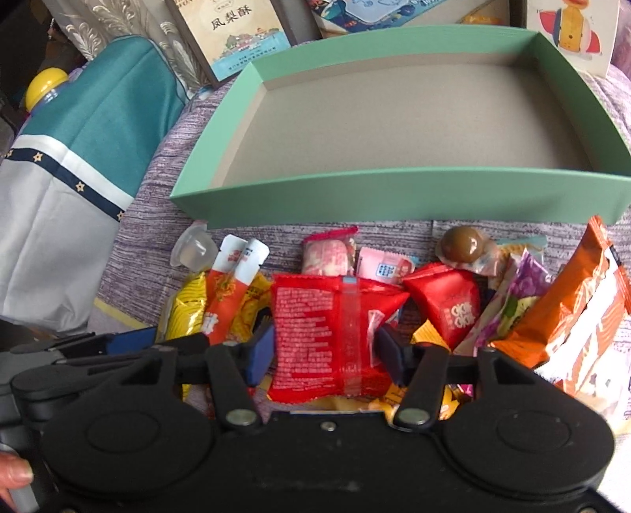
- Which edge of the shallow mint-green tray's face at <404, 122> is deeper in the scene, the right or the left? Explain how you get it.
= Normal (right, down, forward): x=-0.35, y=-0.41, z=-0.84
Result: left
